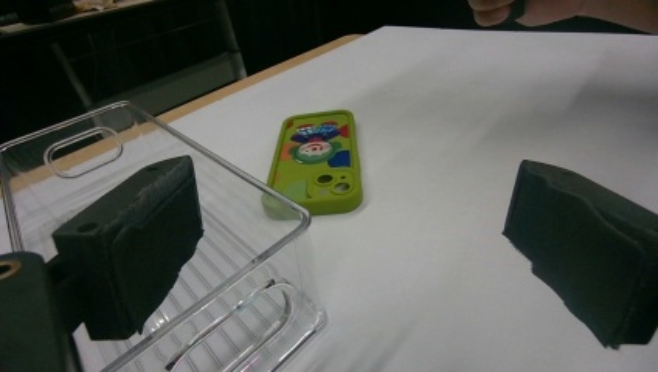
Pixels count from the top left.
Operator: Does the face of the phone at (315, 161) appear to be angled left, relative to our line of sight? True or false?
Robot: True
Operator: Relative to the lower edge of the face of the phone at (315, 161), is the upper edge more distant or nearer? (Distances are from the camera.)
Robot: More distant
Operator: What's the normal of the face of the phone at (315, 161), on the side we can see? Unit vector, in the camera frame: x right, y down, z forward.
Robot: (-0.14, -0.79, -0.60)
